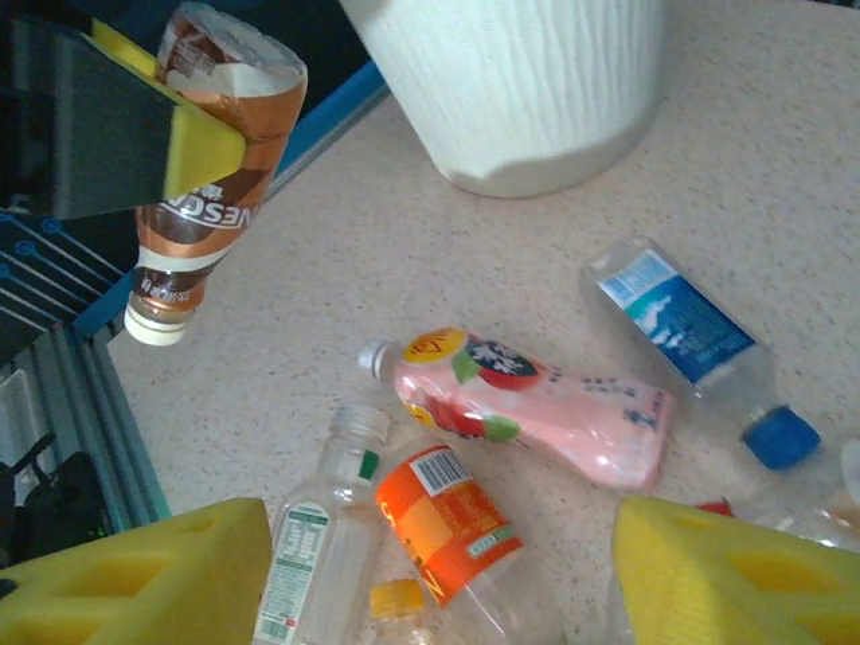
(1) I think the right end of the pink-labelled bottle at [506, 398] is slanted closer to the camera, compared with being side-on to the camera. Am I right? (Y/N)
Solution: Y
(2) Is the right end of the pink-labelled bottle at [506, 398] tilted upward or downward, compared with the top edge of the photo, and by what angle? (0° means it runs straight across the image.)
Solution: 18° downward
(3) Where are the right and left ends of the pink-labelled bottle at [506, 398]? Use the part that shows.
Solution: [664, 450] and [361, 349]
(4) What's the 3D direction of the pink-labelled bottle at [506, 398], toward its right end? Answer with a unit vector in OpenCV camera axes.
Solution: [0.86, 0.24, -0.46]
